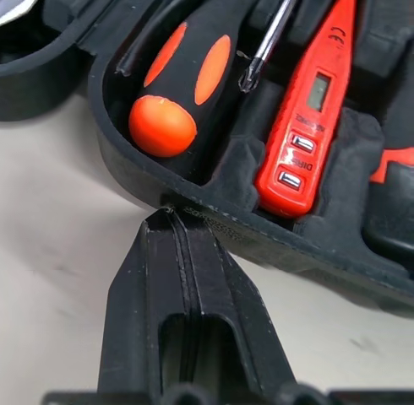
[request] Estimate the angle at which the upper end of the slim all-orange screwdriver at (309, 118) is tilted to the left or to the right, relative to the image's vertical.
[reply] Right by 17 degrees.
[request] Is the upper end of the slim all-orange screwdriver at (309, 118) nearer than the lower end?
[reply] No.
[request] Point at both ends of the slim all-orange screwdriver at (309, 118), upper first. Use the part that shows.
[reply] (346, 0) and (279, 215)
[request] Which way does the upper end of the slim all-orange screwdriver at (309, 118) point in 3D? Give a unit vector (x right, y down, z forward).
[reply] [0.34, -0.86, 0.39]
